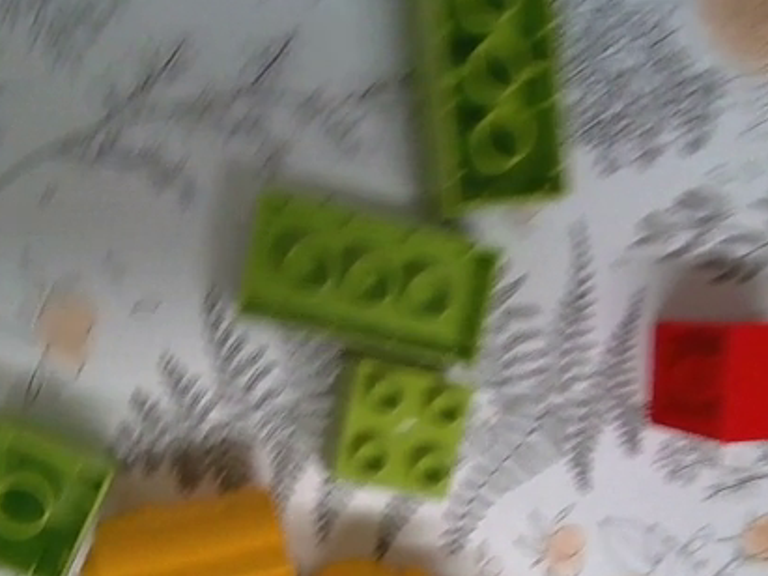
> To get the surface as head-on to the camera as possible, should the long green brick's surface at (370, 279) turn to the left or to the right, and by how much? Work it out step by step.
Normal (right, down, forward): (0.28, 0.02, -0.96)
Result: Turn it 15 degrees to the left.
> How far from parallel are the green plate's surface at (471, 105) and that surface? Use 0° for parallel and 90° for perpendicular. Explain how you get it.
Normal (right, down, forward): (0.27, 0.01, -0.96)
Other normal: (0.28, 0.02, -0.96)
Result: 1 degree.
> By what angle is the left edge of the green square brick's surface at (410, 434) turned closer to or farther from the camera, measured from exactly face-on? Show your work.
Normal (right, down, forward): (0.26, -0.03, -0.96)
Result: 17 degrees closer to the camera.
